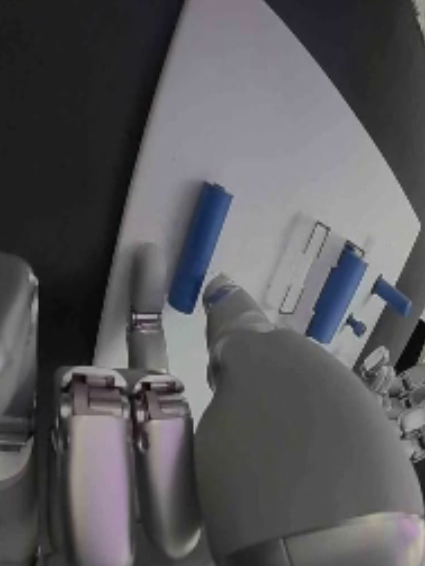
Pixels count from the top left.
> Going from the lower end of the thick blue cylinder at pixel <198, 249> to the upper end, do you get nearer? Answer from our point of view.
yes
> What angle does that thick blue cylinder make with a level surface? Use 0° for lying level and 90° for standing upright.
1 degree
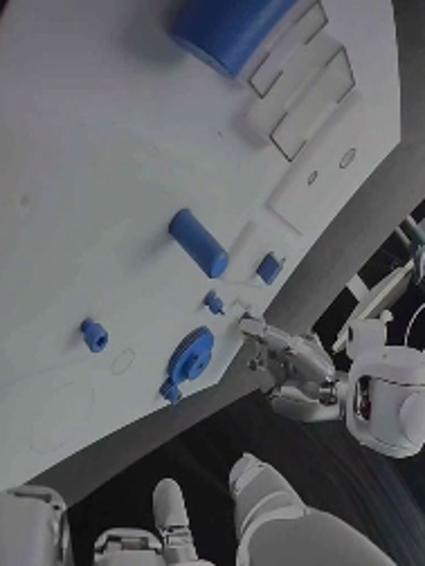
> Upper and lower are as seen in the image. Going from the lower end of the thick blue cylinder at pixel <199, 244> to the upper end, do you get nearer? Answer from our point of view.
no
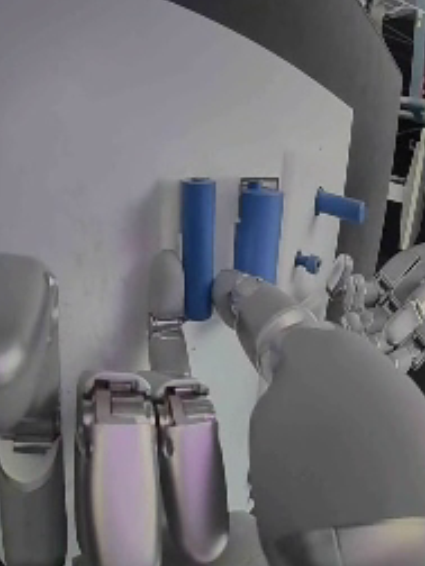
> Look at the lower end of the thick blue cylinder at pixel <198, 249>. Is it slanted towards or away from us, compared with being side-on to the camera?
away
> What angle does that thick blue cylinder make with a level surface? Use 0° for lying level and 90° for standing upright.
0 degrees
